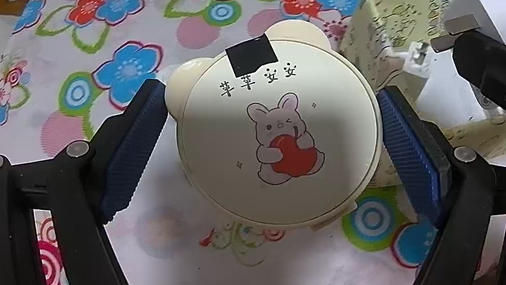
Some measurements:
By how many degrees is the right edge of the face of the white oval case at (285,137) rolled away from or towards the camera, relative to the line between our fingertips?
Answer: Towards the camera by 1°.
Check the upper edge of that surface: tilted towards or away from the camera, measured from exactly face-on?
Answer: Away from the camera.
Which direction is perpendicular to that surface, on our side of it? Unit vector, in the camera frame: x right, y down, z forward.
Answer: [-0.04, -0.19, -0.98]
